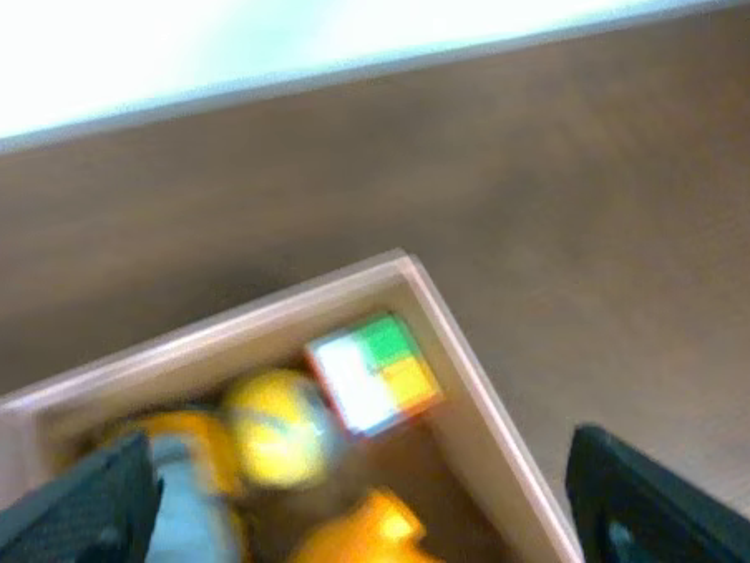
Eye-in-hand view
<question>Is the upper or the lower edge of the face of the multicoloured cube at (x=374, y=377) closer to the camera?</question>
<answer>The lower edge.</answer>
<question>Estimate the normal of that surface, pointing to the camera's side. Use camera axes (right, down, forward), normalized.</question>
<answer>[0.10, -0.43, -0.90]</answer>
